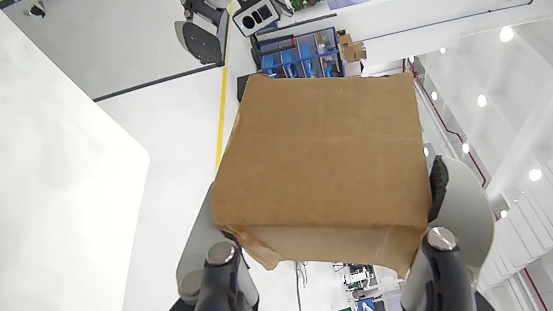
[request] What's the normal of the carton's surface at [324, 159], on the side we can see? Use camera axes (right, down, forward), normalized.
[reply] x=-0.26, y=-0.54, z=-0.80
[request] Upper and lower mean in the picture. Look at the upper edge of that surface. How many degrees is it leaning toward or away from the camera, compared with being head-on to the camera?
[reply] away by 33 deg
